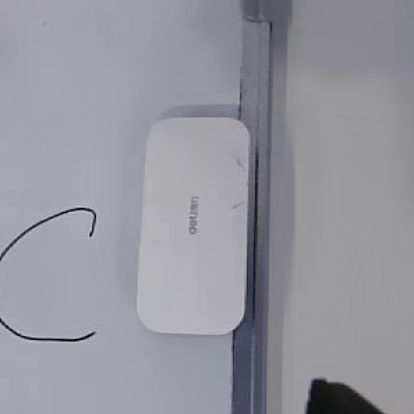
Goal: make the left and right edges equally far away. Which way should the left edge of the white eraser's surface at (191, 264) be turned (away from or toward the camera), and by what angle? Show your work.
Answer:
Normal (right, down, forward): [-0.04, -0.25, -0.97]
Result: turn it 4° toward the camera
